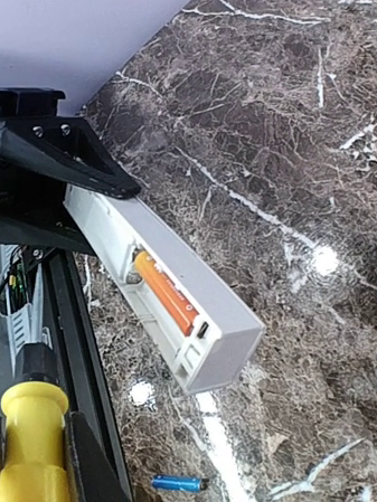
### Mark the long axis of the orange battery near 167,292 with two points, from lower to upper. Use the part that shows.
197,328 and 136,256

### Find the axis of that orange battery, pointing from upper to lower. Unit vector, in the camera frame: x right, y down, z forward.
(0.54, 0.49, -0.69)

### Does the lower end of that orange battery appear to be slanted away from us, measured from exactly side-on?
No.

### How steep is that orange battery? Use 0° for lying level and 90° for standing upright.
4°.

